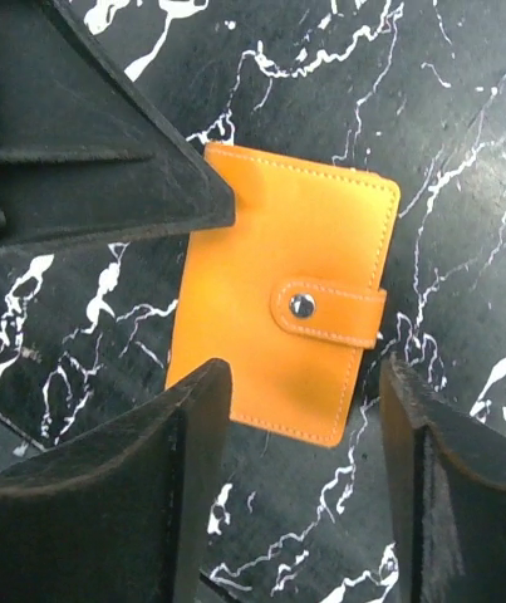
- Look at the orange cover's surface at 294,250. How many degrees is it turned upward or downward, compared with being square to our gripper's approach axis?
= 41° upward.
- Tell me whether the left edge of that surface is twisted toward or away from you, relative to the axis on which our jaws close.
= Away from me.
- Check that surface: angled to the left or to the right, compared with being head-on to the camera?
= To the left.
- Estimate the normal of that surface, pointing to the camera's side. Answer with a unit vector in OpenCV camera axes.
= x=-0.26, y=0.15, z=-0.95
